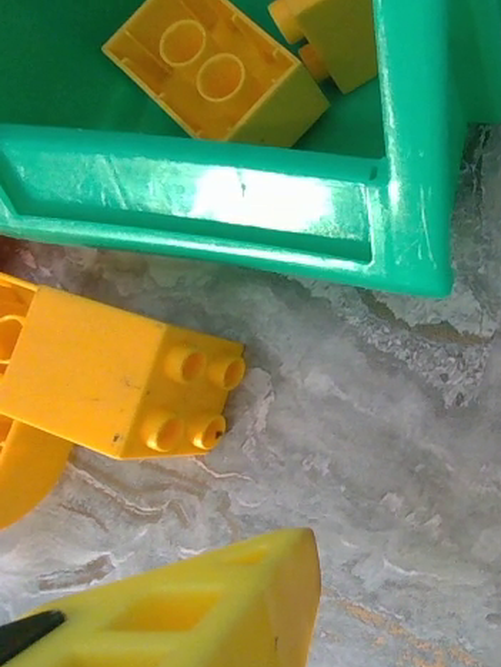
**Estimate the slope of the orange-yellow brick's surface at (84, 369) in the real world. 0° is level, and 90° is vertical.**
2 degrees

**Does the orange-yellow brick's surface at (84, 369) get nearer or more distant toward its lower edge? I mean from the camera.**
nearer

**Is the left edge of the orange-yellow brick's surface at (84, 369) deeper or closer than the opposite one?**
deeper

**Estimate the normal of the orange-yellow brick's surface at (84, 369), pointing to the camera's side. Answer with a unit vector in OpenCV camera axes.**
x=-0.50, y=-0.17, z=-0.85

